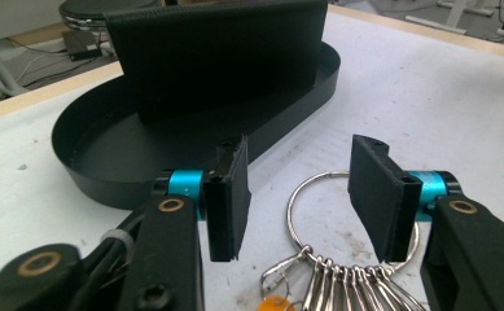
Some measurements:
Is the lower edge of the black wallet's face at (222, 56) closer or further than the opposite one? further
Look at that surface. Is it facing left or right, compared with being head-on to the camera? right
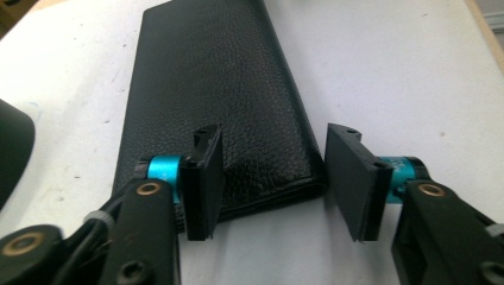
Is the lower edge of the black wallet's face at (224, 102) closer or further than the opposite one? closer
